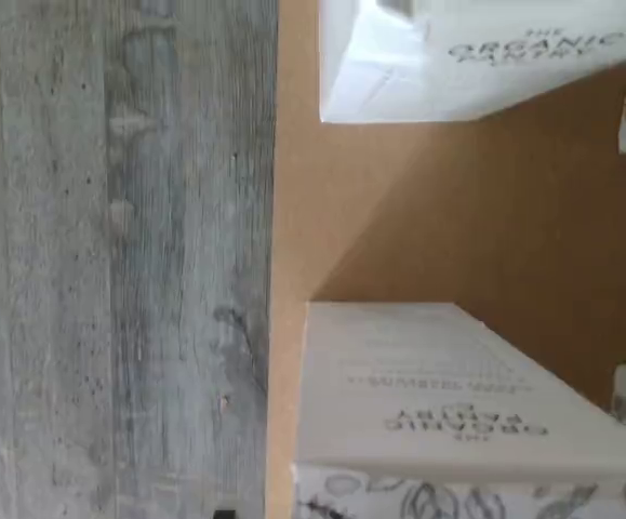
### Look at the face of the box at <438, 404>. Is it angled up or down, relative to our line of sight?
up

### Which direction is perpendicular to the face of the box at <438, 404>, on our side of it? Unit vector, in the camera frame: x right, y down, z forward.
[0.00, -1.00, -0.08]

